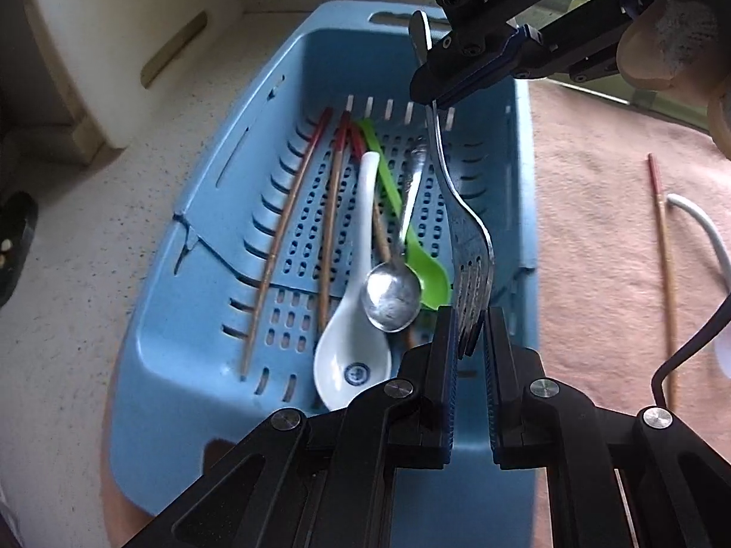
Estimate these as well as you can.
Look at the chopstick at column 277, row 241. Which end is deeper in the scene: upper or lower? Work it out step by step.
Ends: lower column 242, row 379; upper column 329, row 107
Axis, upper to lower (right, down, forward): x=-0.18, y=0.91, z=-0.36
Result: upper
